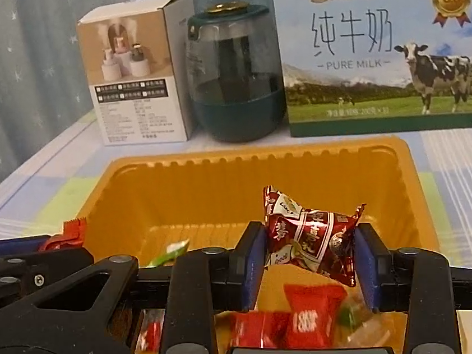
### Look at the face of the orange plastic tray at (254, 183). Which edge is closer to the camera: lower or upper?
Upper.

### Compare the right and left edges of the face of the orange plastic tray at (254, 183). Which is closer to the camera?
Right.

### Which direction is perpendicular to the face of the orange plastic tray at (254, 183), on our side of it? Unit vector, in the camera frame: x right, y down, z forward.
(-0.21, 0.40, -0.89)

